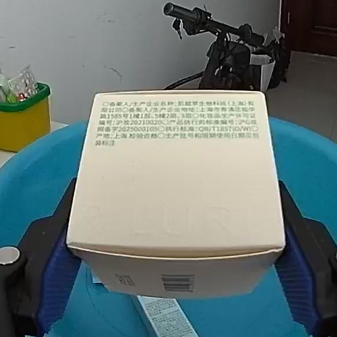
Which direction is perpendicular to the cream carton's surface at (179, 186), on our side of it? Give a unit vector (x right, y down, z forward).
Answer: [-0.05, -0.51, -0.86]
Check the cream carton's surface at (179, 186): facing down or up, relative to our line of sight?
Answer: Up
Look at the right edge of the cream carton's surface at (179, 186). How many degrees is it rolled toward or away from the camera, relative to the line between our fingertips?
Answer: Toward the camera by 3 deg
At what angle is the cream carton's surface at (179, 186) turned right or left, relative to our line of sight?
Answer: Left by 2 deg
